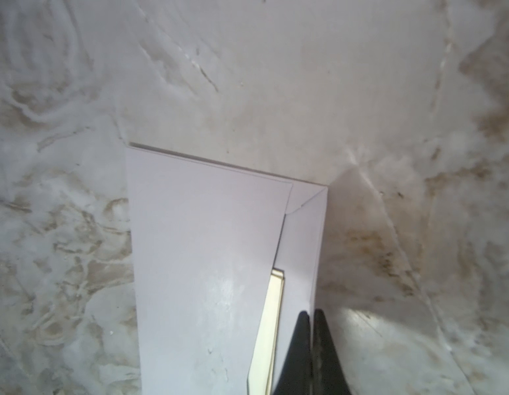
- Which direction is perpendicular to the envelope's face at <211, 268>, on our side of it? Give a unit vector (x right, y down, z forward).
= [-0.51, 0.21, -0.83]
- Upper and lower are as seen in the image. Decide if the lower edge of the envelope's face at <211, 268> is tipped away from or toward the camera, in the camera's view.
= away
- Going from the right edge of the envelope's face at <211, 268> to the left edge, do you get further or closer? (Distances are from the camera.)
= further
